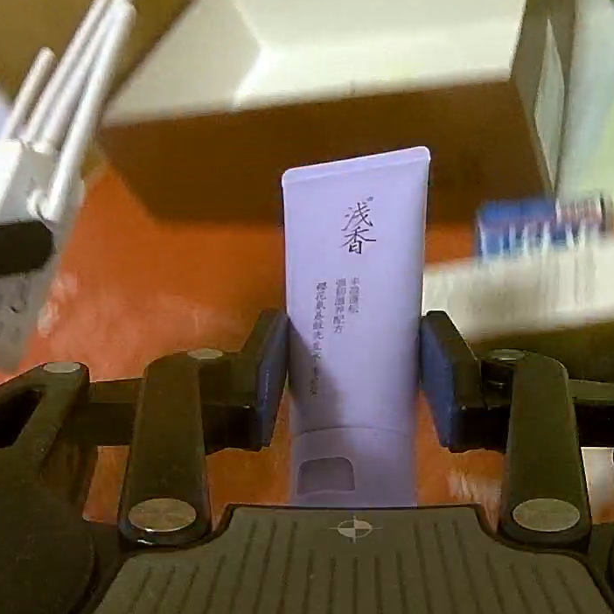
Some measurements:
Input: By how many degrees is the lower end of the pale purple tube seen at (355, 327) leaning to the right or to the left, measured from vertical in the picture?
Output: 1° to the left.
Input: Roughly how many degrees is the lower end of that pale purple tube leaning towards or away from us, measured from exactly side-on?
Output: 4° towards us.
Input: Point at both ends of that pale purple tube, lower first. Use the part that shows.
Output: (352, 508) and (357, 144)
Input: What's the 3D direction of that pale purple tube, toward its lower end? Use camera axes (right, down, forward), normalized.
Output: [-0.03, 0.99, -0.10]
